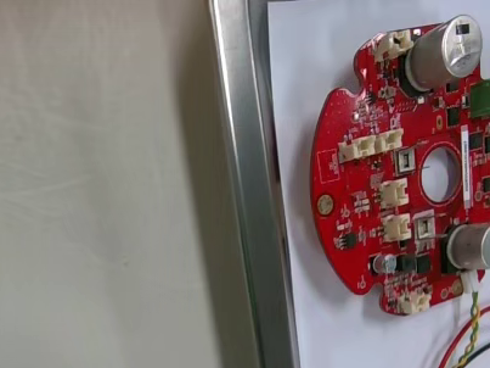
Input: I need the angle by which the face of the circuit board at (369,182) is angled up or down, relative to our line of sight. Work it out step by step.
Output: Normal (right, down, forward): [0.31, -0.12, -0.94]
Result: up by 7 deg
